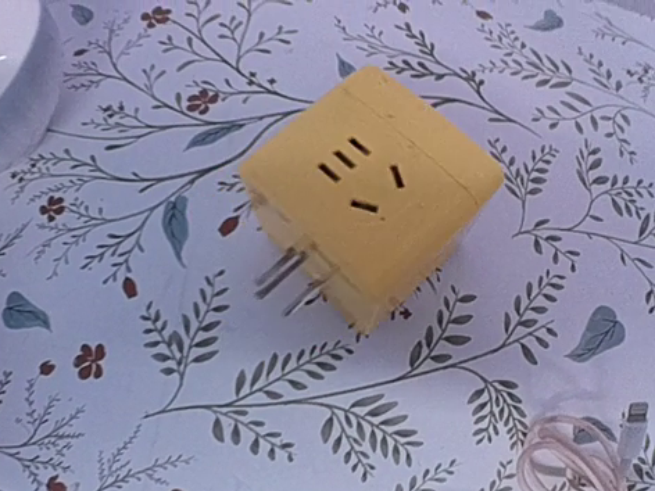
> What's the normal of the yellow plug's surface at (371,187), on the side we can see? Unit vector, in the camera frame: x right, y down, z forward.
x=-0.02, y=-0.31, z=-0.95
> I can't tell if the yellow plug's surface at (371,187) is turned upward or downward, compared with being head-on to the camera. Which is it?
Upward.
